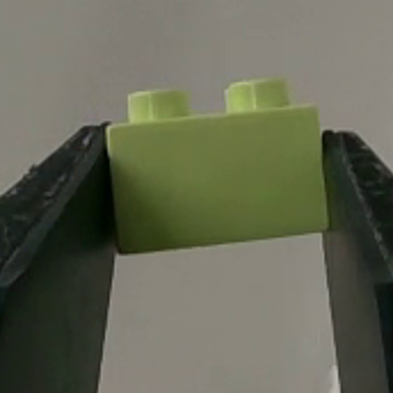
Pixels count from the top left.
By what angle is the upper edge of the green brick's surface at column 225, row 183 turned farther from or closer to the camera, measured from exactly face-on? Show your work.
Normal (right, down, forward): [0.06, 0.10, -0.99]
Result: Closer to the camera by 5 deg

